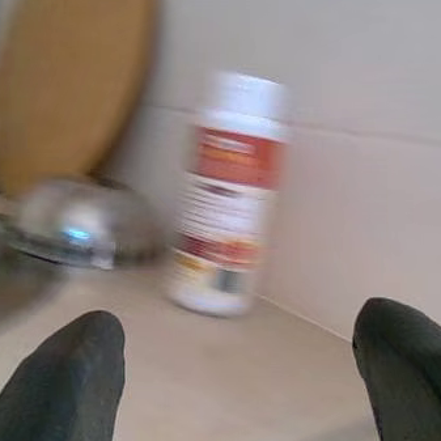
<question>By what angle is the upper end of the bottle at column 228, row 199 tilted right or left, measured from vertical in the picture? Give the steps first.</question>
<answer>Ends: upper column 256, row 77; lower column 203, row 312
Result: 13 degrees right</answer>
